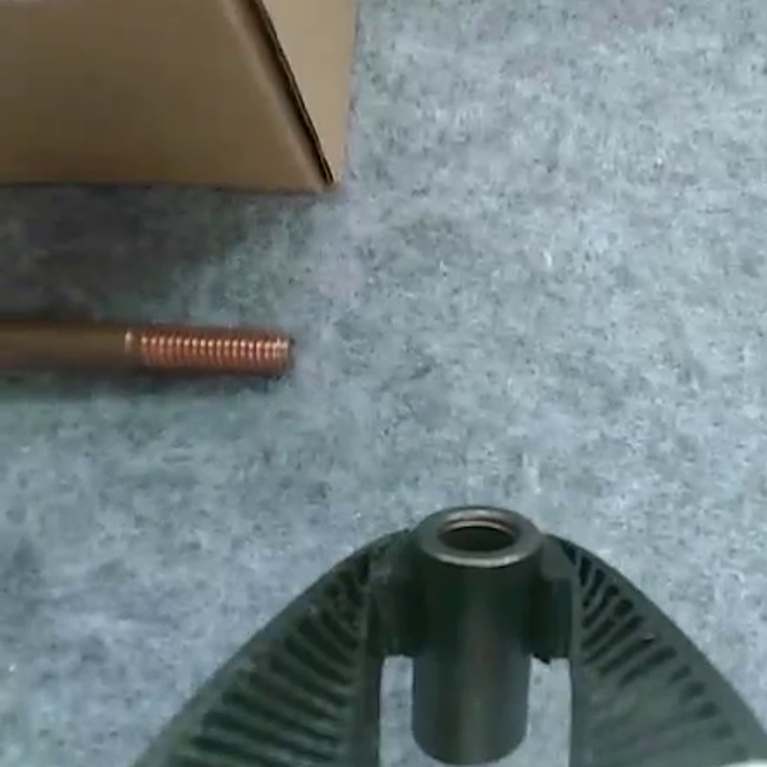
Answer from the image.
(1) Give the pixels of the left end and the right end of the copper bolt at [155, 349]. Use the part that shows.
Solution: [0, 344] and [291, 353]
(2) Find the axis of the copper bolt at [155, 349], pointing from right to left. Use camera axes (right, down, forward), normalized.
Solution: x=-0.99, y=-0.03, z=0.11
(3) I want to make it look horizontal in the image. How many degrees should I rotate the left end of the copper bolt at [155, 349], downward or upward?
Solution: turn it downward by 2 degrees
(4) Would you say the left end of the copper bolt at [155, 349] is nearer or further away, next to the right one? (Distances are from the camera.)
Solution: further away
